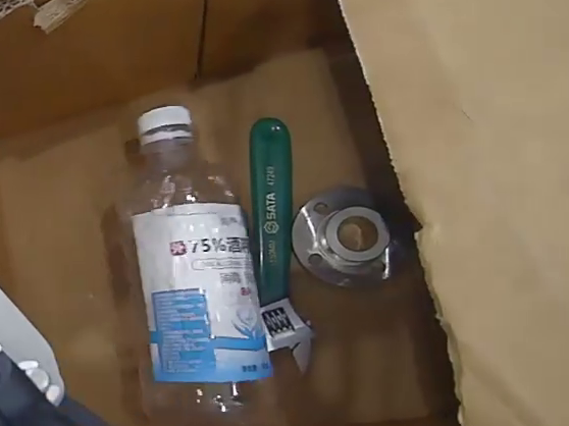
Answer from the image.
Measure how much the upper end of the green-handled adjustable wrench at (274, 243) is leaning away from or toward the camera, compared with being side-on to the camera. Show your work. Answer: Ends: upper (262, 118); lower (283, 370)
Axis, lower to upper (right, down, forward): x=-0.08, y=-0.99, z=0.09
Result: Away from the camera by 3°
